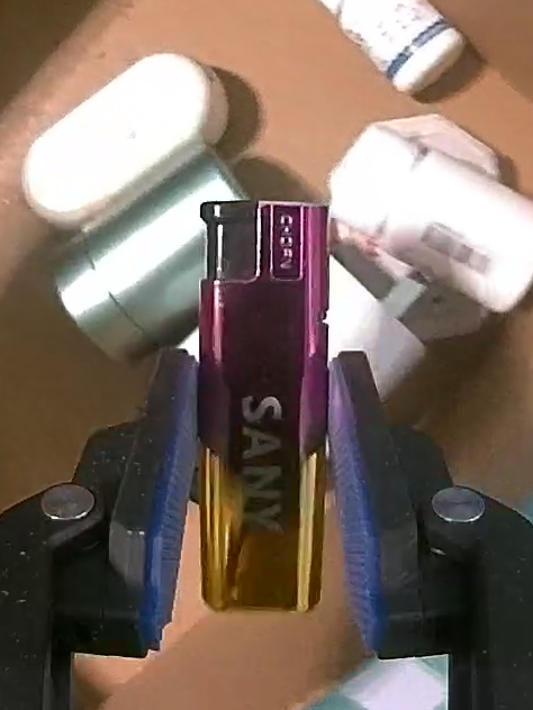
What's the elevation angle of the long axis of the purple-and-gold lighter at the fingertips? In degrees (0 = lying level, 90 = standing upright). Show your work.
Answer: Ends: lower (255, 610); upper (267, 201)
Axis, upper to lower (right, down, forward): [-0.03, 0.99, 0.15]
Up: [-0.12, 0.12, -0.99]
Result: 2°
